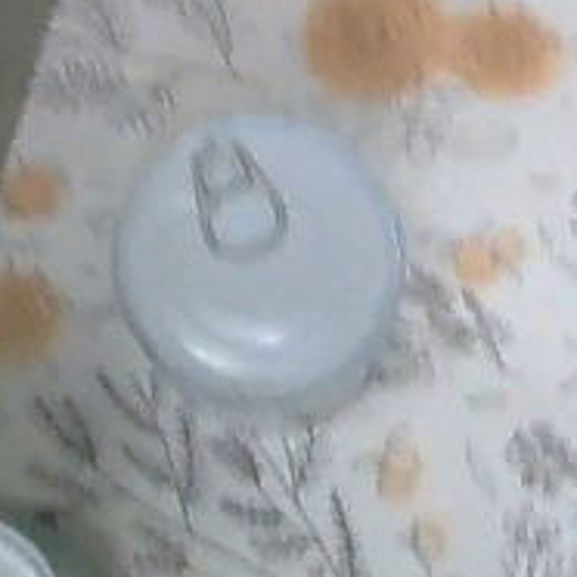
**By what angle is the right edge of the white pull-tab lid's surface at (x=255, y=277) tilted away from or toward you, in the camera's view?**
5° toward me

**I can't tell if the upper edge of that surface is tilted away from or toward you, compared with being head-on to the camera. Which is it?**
away from me

